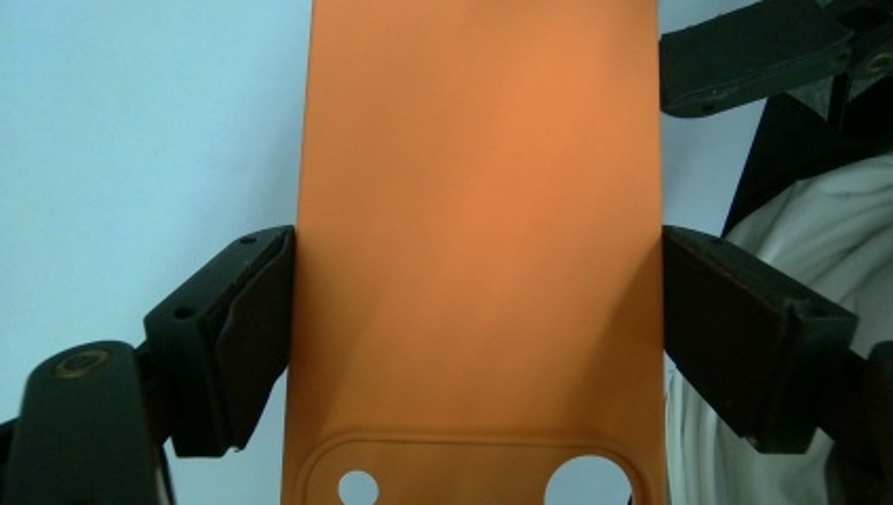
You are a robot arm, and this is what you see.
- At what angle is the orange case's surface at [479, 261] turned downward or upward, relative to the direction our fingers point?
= Upward by 24 degrees
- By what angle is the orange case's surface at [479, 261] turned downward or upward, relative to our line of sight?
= Upward by 5 degrees
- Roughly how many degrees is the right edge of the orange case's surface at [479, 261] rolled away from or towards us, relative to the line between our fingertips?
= Away from us by 1 degree
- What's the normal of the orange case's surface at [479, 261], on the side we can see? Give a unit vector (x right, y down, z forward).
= (0.02, -0.11, -0.99)
